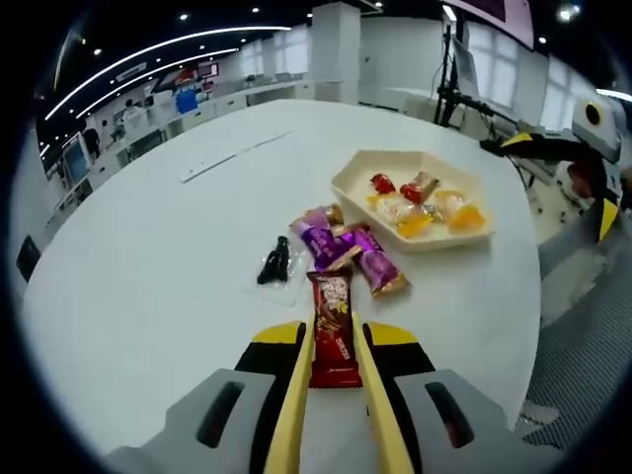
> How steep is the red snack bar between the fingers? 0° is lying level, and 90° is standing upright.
5 degrees
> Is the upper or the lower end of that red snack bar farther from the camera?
the upper end
